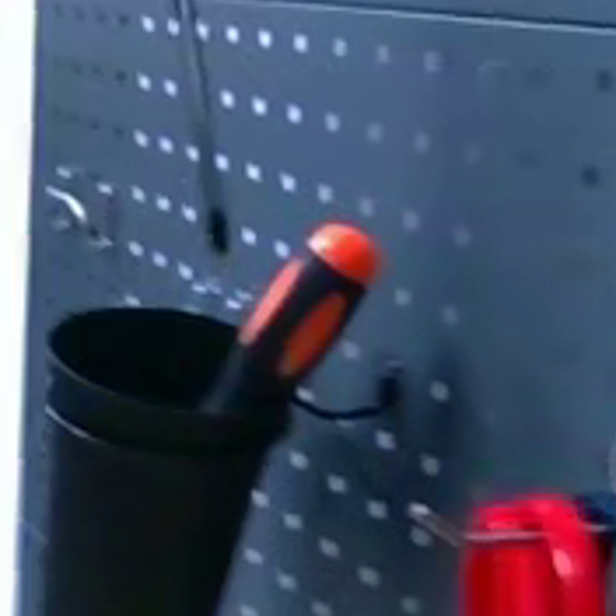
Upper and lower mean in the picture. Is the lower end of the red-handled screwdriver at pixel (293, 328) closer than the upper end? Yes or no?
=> No
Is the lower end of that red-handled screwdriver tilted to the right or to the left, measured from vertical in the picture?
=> Left
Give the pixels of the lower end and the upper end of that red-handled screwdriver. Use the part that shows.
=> (225, 423) and (362, 231)
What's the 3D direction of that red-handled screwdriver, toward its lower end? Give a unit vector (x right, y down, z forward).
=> [-0.56, 0.80, 0.20]
